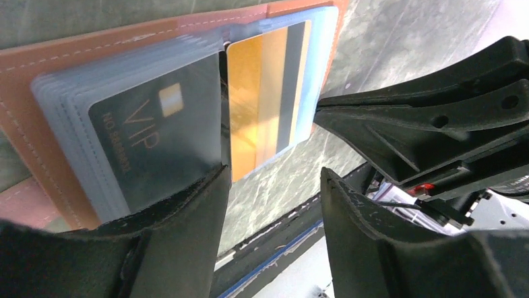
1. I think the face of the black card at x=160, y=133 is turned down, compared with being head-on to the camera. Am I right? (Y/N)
Y
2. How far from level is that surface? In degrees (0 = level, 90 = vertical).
8°
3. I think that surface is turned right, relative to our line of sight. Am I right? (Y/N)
Y
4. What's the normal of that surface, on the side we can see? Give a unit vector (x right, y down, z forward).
[0.77, 0.46, -0.44]
